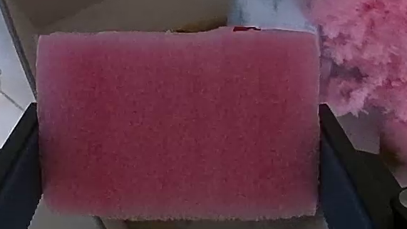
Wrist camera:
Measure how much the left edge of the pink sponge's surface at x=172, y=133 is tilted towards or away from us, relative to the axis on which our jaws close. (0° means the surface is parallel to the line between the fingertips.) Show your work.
Normal (right, down, forward): x=0.06, y=0.09, z=-0.99
Line between the fingertips: x=1.00, y=0.00, z=0.07
Result: 0°

